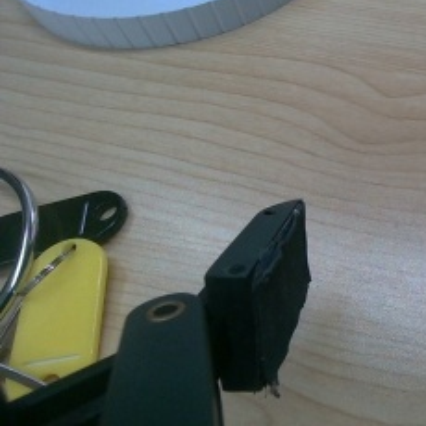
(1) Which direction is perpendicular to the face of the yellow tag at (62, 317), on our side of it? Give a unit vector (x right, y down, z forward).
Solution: [-0.31, -0.44, -0.84]
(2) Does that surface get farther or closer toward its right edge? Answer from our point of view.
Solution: closer
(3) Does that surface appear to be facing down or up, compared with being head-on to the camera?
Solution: up
